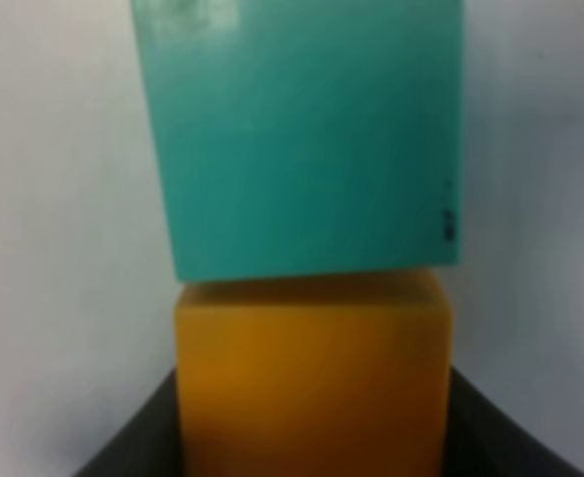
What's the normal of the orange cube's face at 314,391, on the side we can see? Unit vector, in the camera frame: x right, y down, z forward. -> (0.00, 0.26, -0.97)
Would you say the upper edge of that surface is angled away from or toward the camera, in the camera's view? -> Toward
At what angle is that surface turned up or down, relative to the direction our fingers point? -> Up by 8 deg
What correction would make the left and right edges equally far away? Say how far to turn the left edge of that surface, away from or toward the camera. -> Turn it away from the camera by 2 deg
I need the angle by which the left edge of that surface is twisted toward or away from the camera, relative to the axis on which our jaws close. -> Away by 2 deg
